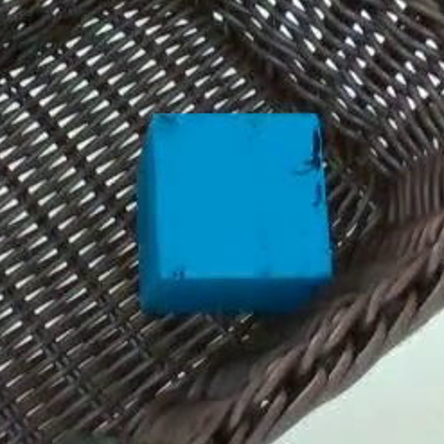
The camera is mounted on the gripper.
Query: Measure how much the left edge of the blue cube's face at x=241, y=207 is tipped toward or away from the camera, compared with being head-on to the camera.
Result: Toward by 6 deg
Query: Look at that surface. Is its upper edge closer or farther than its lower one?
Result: Farther
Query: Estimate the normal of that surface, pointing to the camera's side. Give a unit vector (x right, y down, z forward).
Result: [0.08, -0.40, -0.91]
